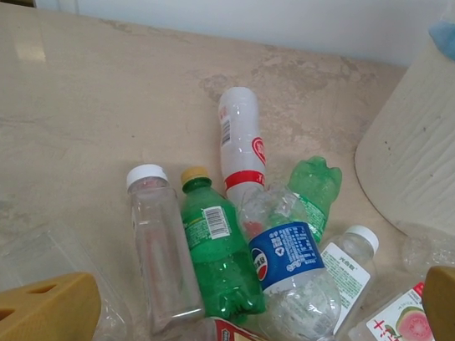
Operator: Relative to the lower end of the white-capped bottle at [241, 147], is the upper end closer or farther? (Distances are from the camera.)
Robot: farther
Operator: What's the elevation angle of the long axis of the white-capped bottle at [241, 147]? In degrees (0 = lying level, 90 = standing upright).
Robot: 10 deg
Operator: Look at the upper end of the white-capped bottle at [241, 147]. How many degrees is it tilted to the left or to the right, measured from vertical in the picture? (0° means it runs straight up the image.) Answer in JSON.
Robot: {"direction": "left", "degrees": 2}
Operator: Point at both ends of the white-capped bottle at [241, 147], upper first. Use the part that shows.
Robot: [238, 87] and [243, 207]
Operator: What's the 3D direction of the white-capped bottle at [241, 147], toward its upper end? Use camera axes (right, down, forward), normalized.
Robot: x=-0.01, y=-0.89, z=0.46
